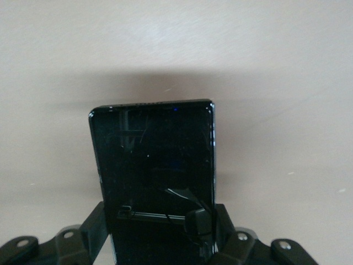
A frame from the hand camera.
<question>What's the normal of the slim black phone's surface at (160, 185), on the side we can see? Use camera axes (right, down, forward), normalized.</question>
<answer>x=-0.09, y=0.26, z=-0.96</answer>
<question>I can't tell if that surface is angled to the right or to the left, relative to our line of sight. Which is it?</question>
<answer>to the left</answer>
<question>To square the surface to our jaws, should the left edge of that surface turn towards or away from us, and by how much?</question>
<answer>turn it 5 degrees towards us</answer>
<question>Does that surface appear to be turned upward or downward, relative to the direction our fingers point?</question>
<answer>downward</answer>
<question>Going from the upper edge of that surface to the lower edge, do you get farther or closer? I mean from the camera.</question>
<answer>farther</answer>
